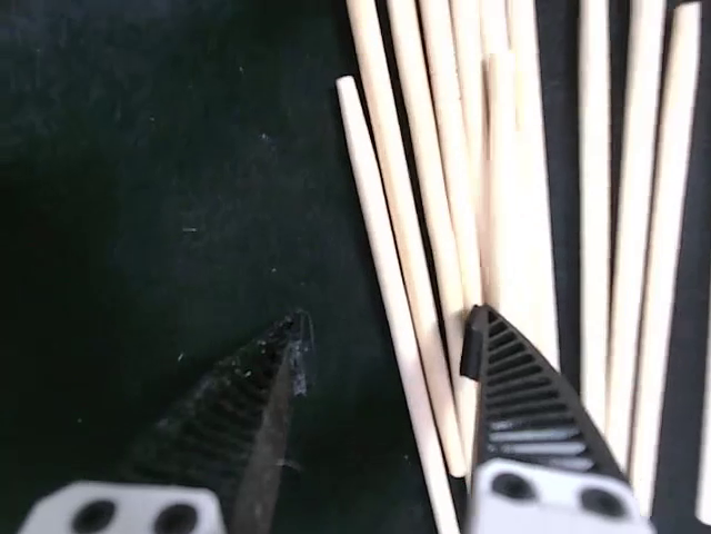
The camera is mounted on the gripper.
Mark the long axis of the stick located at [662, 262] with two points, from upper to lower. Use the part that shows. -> [684, 4] and [636, 512]
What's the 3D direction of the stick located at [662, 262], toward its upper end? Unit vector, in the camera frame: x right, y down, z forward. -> [-0.06, -0.96, -0.28]
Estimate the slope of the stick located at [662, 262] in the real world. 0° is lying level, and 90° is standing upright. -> 1 deg
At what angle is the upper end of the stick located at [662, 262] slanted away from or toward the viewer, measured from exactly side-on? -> toward by 18 deg
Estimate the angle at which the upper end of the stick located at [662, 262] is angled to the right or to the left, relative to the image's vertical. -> right by 5 deg
